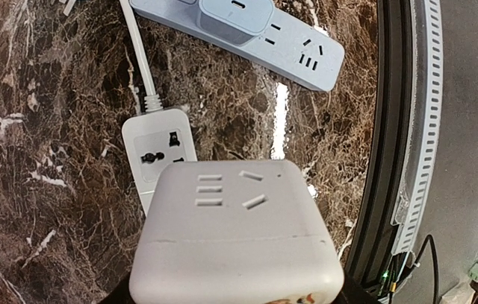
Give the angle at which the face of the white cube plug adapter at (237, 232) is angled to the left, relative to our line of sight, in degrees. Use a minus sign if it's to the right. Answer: 0
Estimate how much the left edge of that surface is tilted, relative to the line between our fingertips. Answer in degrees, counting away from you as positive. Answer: -1
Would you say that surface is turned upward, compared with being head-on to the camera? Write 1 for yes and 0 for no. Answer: 1
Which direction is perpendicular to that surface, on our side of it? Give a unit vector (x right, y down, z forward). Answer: x=0.00, y=-0.87, z=-0.50
